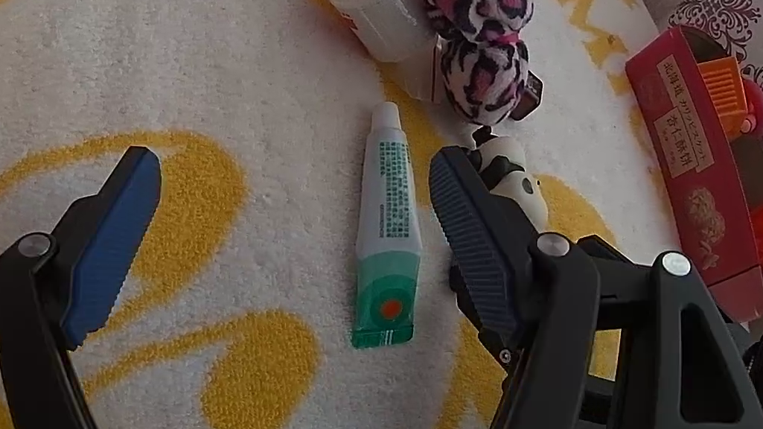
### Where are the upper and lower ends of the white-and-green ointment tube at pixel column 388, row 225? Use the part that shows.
column 384, row 101 and column 387, row 349

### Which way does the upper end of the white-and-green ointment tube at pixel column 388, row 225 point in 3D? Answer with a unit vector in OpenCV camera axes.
[-0.02, -0.98, 0.21]

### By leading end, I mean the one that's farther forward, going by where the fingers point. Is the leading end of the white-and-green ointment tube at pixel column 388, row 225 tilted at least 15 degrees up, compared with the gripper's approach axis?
Yes

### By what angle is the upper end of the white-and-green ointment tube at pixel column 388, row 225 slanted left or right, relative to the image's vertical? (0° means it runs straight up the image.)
1 degree left

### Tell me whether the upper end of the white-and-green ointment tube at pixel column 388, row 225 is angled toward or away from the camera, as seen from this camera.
Away

